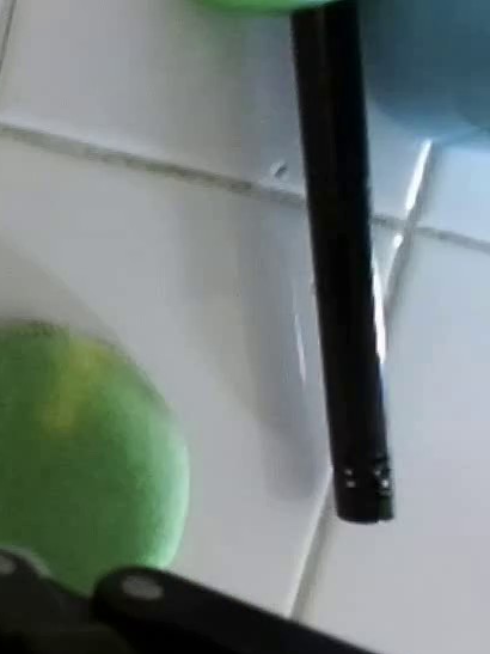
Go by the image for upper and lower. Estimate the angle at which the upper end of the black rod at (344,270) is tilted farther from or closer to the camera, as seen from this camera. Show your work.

Ends: upper (322,5); lower (365,522)
Axis, lower to upper (right, down, forward): [-0.12, -0.97, -0.22]
Result: 11° closer.

